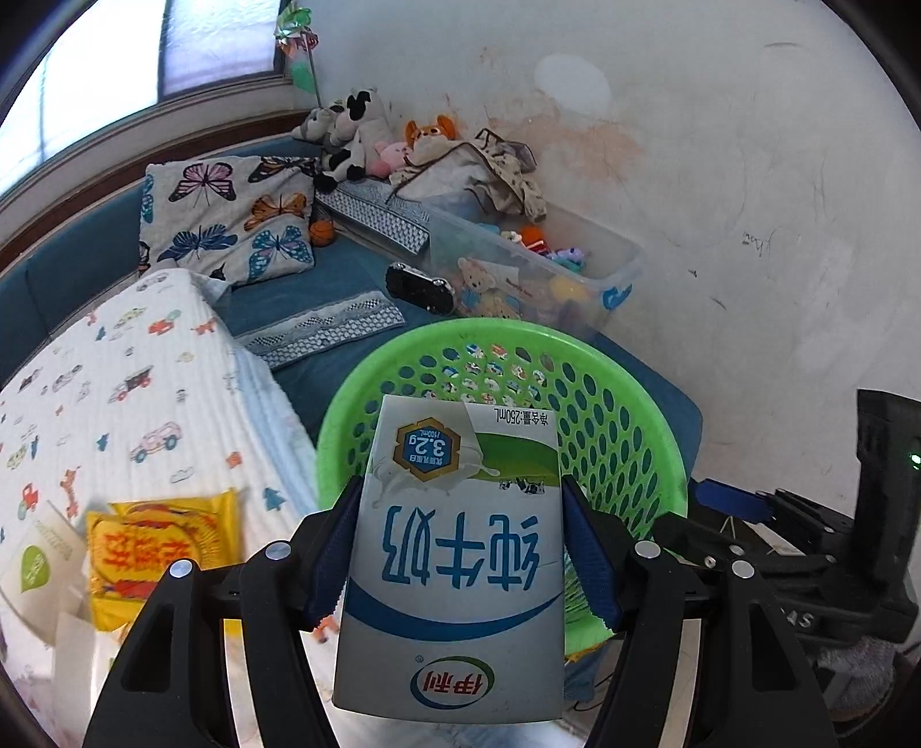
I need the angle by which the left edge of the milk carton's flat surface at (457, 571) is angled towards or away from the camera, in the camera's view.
3 degrees towards the camera
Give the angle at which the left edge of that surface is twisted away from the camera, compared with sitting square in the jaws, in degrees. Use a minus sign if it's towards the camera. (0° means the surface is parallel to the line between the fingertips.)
-2
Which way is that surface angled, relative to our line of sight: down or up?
up
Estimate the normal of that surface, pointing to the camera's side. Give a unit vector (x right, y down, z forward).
x=0.06, y=-0.67, z=-0.74
